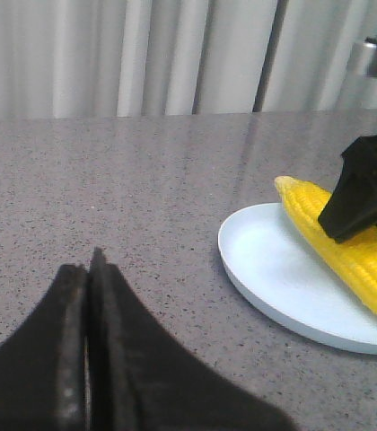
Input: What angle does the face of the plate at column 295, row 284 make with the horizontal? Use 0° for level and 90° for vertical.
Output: 1 deg.
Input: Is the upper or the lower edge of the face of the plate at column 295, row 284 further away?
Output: Upper.
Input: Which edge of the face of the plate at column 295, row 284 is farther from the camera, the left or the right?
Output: Right.
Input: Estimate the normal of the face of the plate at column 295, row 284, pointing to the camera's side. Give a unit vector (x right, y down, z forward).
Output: x=0.17, y=-0.84, z=-0.52
